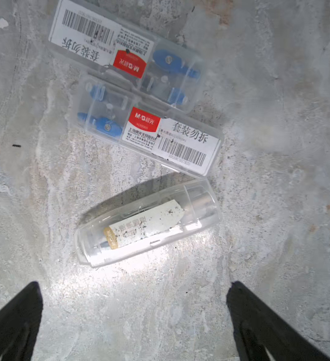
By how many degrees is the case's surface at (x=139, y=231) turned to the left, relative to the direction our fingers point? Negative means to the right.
3
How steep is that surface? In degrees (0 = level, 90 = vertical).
2°
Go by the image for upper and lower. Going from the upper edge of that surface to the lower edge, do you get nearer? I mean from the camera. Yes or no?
no
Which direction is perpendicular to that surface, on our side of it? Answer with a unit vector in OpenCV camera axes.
[0.12, 0.17, -0.98]
